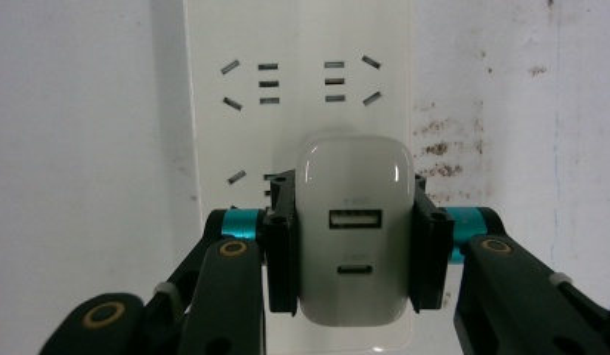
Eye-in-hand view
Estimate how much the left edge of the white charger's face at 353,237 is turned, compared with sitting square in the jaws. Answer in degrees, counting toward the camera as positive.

-1

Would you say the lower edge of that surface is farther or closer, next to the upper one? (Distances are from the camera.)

farther

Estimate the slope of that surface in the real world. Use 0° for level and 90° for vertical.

4°

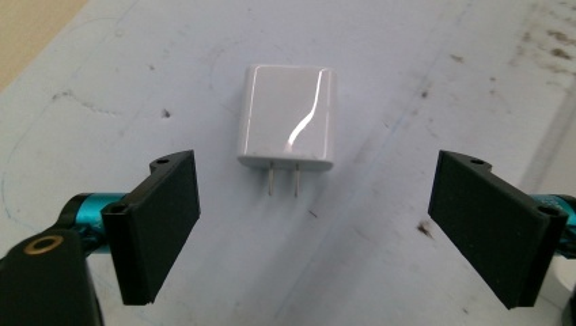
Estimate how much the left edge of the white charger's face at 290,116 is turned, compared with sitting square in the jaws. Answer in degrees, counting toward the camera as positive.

-2

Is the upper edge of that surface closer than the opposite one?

nope

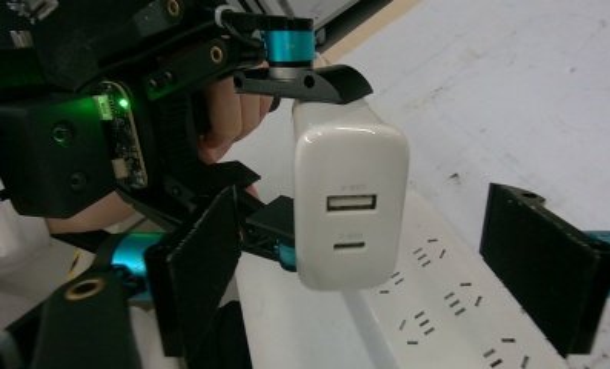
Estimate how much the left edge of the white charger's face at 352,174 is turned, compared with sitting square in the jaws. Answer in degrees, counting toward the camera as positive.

6

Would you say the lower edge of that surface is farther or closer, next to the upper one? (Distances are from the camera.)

farther

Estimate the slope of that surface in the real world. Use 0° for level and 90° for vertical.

67°

